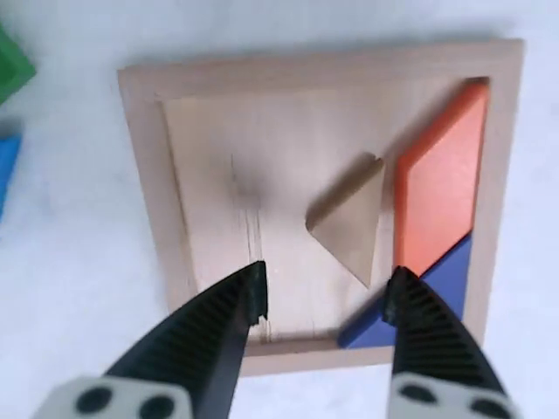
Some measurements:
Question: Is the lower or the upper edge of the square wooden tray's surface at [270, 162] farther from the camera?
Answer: the lower edge

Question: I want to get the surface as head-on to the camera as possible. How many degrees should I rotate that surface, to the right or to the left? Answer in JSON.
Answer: {"turn": "left", "degrees": 2}

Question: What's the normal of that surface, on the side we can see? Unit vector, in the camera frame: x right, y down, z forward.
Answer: [0.06, 0.38, -0.92]

